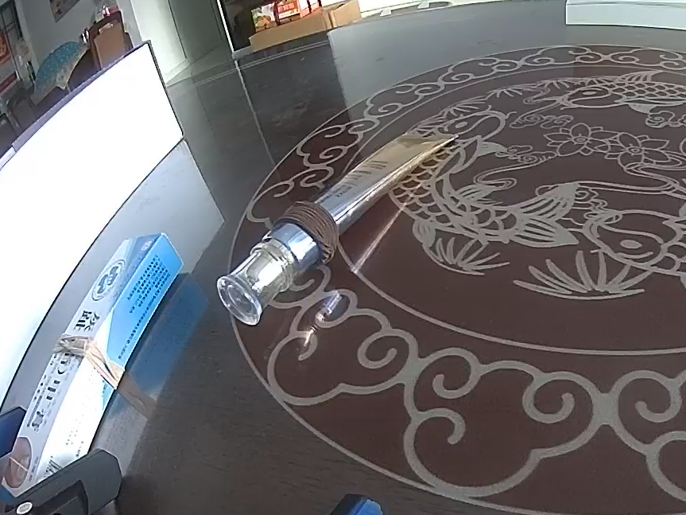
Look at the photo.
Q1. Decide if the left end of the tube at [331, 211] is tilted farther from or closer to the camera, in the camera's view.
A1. Closer

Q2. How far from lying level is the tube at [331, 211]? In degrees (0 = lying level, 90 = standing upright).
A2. 9 degrees

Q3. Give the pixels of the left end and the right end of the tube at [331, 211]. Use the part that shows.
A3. [229, 311] and [444, 123]

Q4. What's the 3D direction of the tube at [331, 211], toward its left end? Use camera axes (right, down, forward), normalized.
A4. [-0.55, 0.55, -0.63]

